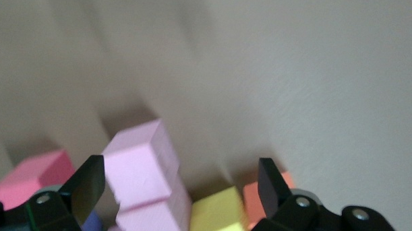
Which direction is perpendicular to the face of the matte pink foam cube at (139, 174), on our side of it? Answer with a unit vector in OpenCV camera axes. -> x=-0.03, y=0.40, z=-0.92
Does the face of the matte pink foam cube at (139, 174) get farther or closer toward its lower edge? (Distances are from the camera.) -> farther
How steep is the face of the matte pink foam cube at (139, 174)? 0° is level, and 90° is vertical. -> 1°
